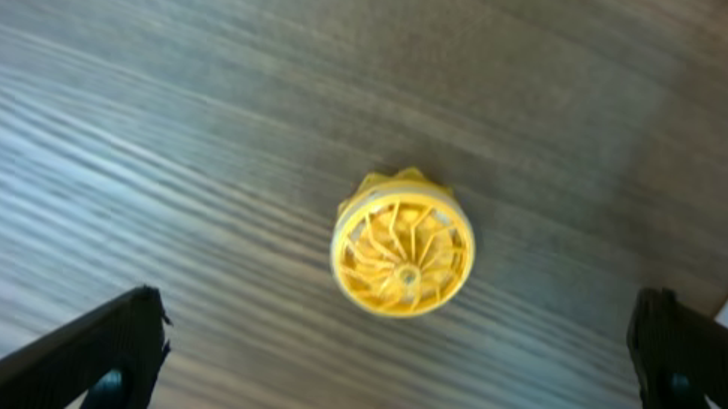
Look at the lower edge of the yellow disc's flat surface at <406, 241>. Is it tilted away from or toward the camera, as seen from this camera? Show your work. Normal (right, down, forward): x=0.01, y=0.41, z=-0.91
Result: Away from the camera
